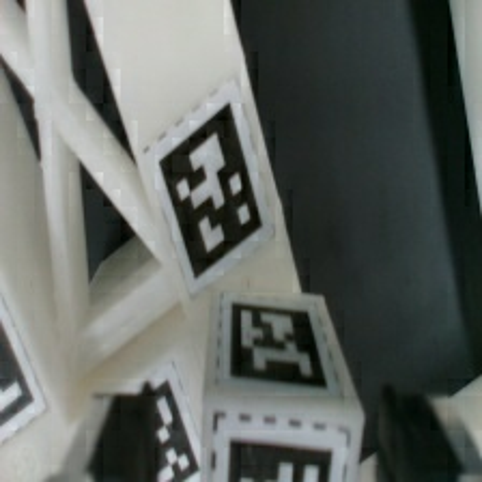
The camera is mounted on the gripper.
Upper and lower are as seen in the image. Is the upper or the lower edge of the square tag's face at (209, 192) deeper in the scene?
lower
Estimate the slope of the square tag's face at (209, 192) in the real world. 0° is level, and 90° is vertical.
2°
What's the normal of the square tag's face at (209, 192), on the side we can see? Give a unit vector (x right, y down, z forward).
(0.00, 0.34, -0.94)
